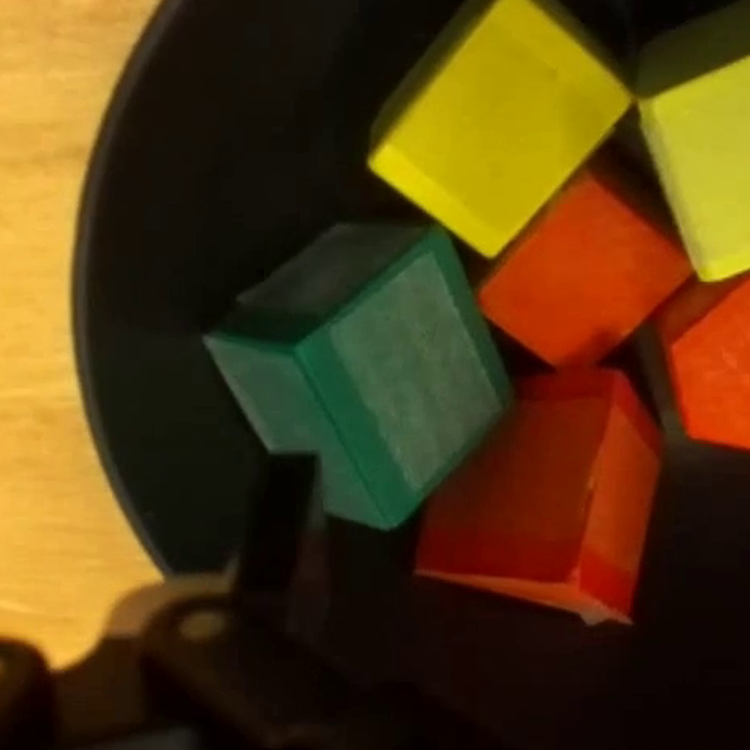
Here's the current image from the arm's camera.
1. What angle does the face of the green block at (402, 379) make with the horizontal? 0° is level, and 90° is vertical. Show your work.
Normal (right, down, forward): x=0.70, y=0.13, z=-0.70
Up: x=-0.07, y=0.43, z=-0.90
Result: 51°
